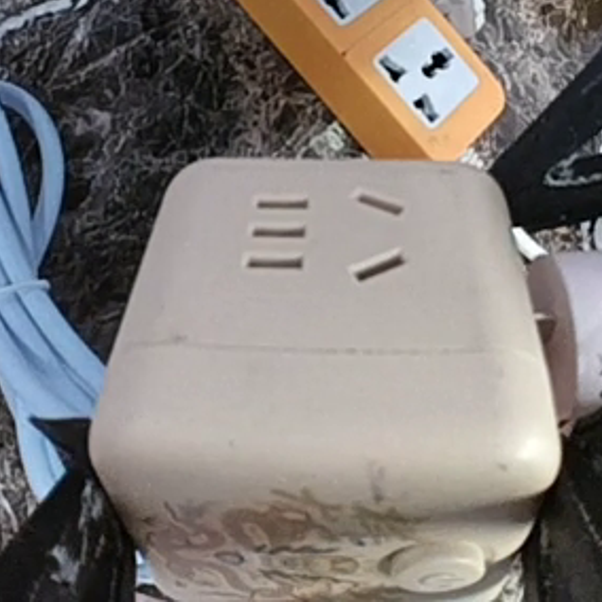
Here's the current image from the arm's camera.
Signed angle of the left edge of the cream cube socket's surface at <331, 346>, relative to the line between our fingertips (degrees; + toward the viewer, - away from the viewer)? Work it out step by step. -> Normal (right, down, forward): [-0.03, -0.69, -0.73]
Line between the fingertips: [1.00, -0.01, -0.04]
Result: 1
